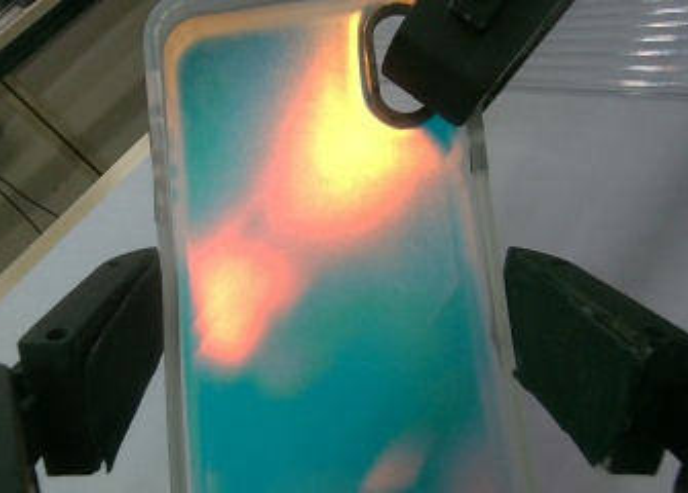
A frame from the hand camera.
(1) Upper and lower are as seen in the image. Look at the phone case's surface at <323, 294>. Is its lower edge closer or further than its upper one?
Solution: closer
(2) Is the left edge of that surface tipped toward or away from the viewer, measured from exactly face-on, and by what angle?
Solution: toward by 3°
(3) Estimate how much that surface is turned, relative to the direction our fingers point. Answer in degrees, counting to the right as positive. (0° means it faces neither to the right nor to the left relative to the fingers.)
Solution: -2
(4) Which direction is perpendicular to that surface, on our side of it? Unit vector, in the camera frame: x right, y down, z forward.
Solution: x=0.09, y=-0.30, z=-0.95
